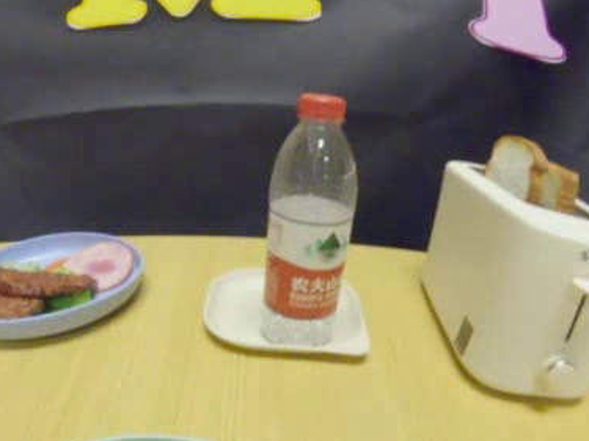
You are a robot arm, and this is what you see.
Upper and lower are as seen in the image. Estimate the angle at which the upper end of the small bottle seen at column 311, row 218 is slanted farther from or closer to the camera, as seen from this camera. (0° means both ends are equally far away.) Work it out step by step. Ends: upper column 321, row 94; lower column 295, row 345
Axis, lower to upper (right, down, forward): [0.09, -0.96, -0.25]
Result: 16 deg closer
